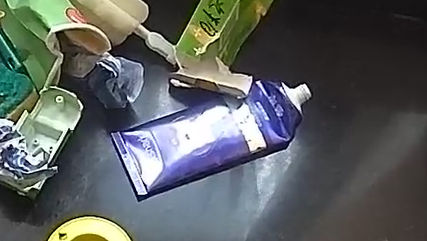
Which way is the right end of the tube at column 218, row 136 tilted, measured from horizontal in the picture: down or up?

up

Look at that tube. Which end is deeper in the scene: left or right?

the right end

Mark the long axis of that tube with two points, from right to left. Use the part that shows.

column 312, row 100 and column 123, row 171

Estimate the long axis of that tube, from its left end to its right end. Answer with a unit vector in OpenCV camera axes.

(0.90, -0.32, 0.30)

